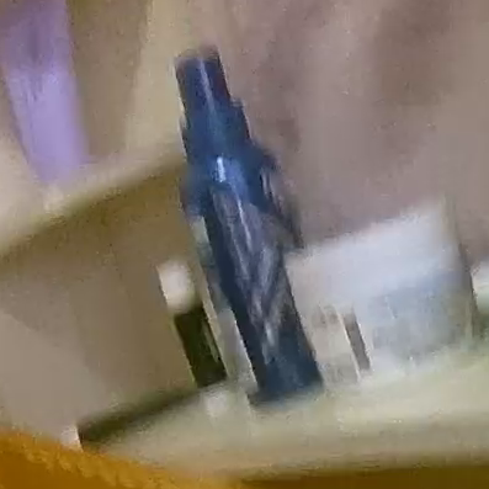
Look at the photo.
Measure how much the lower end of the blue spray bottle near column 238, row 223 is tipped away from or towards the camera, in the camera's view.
6 degrees towards.

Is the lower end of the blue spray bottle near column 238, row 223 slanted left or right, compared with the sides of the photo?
Right.

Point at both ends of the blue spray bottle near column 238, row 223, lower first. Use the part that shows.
column 294, row 396 and column 194, row 50

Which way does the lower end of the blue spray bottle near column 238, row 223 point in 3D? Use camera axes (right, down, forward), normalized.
[0.33, 0.94, -0.08]

